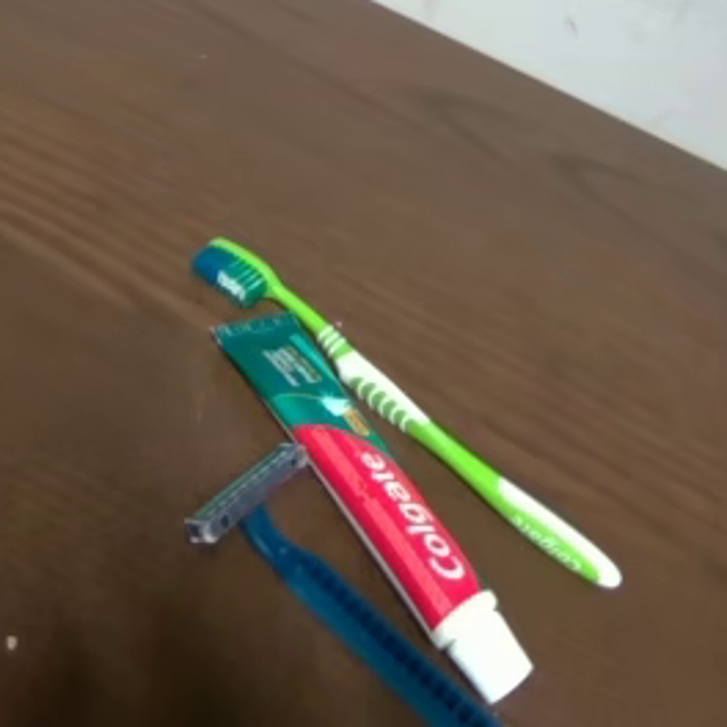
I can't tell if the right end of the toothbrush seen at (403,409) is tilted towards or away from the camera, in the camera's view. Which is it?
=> towards
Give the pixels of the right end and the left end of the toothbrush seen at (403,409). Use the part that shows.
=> (613,592) and (211,240)
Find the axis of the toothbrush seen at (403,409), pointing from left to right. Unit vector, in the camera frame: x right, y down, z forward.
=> [0.74, 0.64, -0.22]
